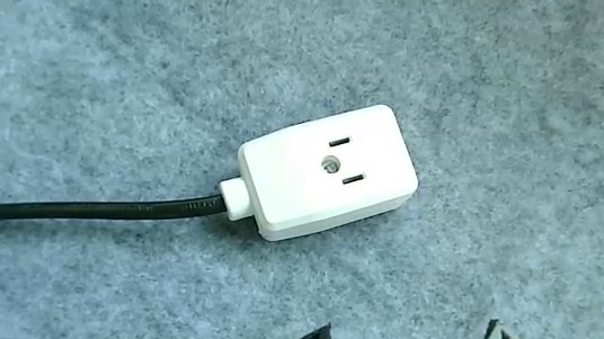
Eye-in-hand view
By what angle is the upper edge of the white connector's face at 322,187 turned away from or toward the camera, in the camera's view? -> Away by 20 degrees.
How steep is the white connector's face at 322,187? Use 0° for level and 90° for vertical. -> 2 degrees.
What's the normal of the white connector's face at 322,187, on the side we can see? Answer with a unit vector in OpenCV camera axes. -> [0.07, -0.37, -0.93]
